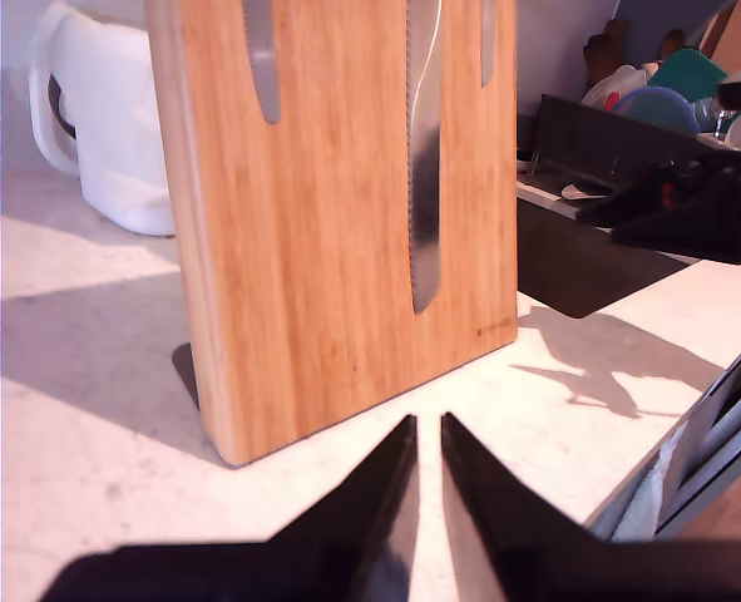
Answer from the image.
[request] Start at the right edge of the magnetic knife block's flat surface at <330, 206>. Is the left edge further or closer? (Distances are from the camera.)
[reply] Closer
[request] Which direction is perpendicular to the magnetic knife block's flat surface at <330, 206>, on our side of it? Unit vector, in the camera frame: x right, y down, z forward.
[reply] x=0.72, y=0.13, z=-0.68
